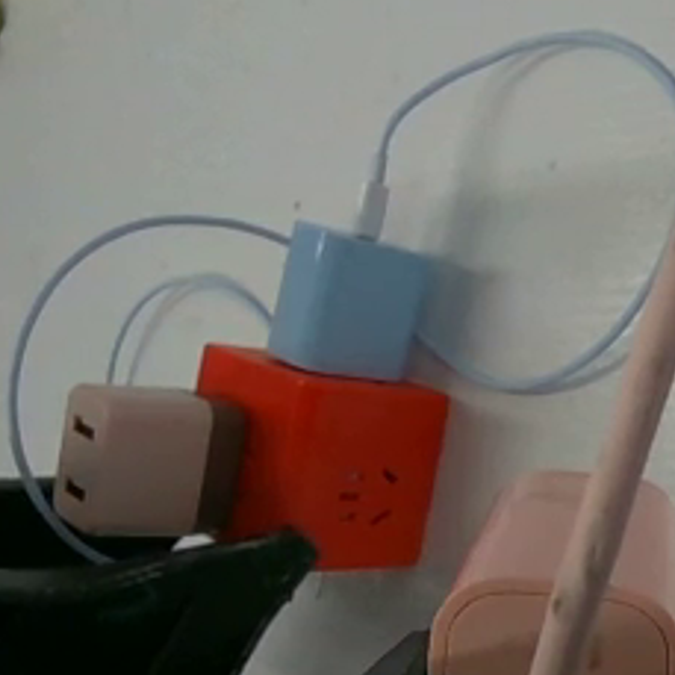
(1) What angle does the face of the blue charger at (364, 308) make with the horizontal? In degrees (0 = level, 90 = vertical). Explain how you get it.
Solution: Normal (right, down, forward): (0.53, 0.19, -0.82)
Up: (-0.77, -0.10, -0.63)
Result: 85°
